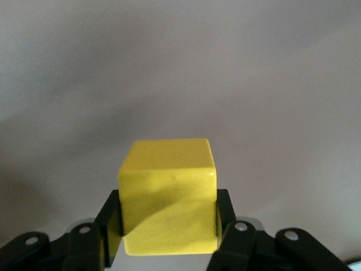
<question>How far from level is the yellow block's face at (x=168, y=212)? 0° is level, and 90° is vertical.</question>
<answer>19°</answer>
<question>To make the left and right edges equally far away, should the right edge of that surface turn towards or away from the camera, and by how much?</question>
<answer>Turn it 6° away from the camera</answer>
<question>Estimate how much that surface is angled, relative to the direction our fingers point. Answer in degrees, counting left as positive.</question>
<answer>2</answer>
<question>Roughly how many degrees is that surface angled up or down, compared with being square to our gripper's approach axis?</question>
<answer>2° down</answer>
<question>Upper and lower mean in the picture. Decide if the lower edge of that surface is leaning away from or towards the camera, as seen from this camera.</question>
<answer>Away from the camera</answer>
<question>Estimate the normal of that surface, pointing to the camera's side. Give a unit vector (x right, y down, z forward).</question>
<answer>[-0.05, 0.26, -0.96]</answer>
